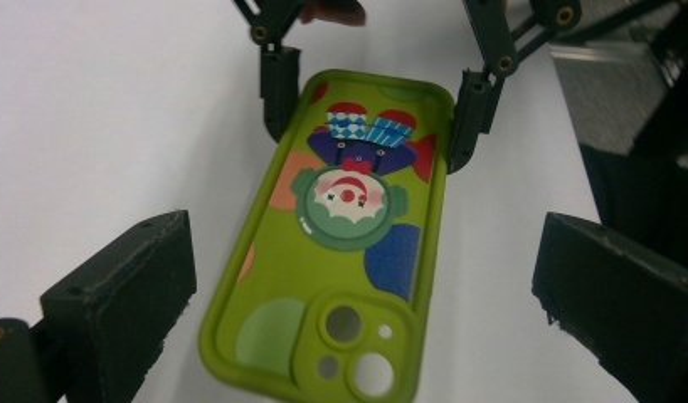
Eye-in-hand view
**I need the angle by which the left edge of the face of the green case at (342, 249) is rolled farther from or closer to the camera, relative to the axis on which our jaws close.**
2 degrees farther

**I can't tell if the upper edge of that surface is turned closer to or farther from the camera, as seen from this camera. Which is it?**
farther

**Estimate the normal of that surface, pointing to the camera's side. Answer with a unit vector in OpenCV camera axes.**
(-0.01, -0.54, -0.84)

